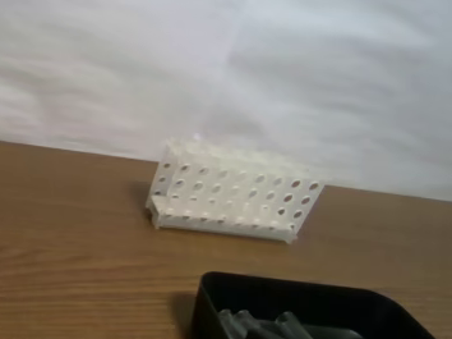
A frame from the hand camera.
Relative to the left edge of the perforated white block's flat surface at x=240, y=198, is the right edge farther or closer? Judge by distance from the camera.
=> farther
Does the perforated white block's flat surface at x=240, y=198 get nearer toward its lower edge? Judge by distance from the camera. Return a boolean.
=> false
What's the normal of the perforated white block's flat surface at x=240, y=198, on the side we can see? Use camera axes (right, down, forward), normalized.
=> [0.36, 0.40, -0.84]
